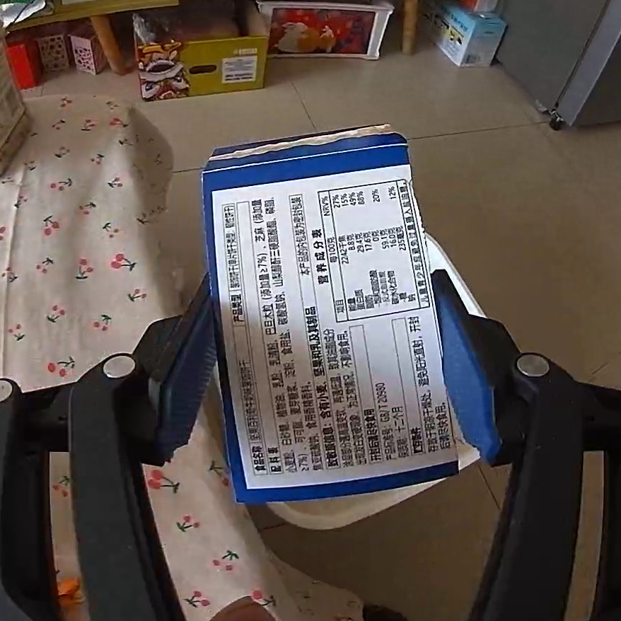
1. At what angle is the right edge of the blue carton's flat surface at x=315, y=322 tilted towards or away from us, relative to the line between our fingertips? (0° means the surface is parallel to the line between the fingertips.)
towards us by 2 degrees
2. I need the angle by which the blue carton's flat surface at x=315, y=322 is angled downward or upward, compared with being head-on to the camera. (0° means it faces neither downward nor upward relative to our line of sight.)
upward by 2 degrees
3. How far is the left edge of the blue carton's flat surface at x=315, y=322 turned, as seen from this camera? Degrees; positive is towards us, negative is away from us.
-3
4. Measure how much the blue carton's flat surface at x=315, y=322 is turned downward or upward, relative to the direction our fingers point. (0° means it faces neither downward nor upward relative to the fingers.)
upward by 36 degrees
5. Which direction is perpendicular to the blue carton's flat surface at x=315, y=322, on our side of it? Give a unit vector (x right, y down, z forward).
[-0.06, -0.05, -1.00]
